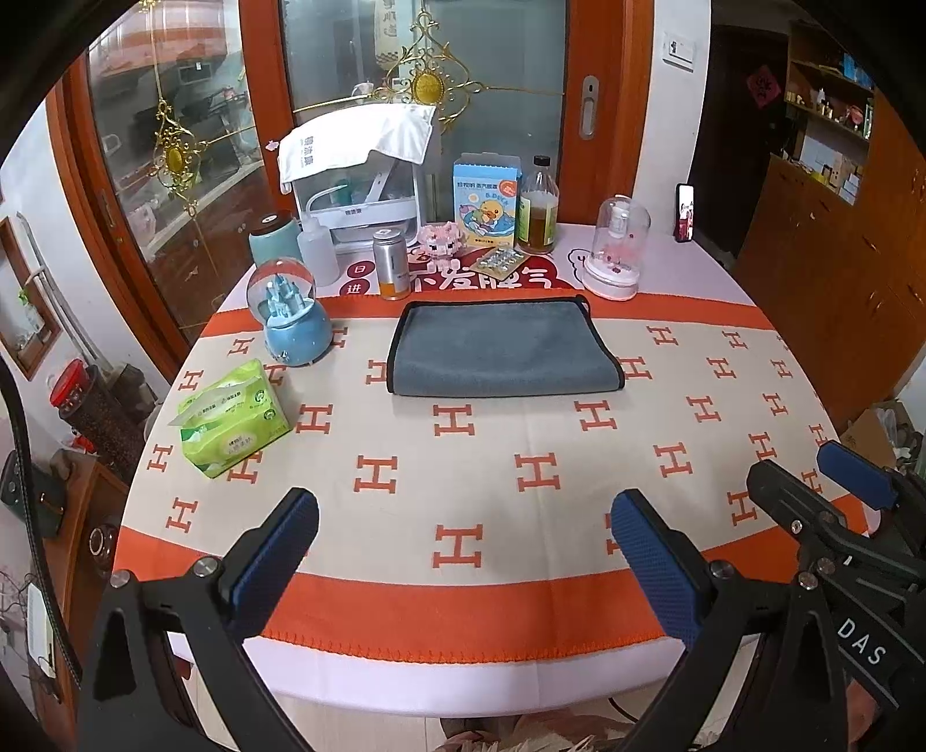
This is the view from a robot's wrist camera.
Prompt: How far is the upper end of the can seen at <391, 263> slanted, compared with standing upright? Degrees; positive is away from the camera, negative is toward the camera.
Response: 6

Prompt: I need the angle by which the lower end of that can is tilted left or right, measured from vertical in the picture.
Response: right by 6 deg

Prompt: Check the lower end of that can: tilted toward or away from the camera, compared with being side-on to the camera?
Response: away

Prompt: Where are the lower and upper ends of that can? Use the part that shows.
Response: <395, 298> and <388, 228>

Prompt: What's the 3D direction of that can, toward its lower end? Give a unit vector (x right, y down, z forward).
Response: (-0.01, 0.75, 0.66)

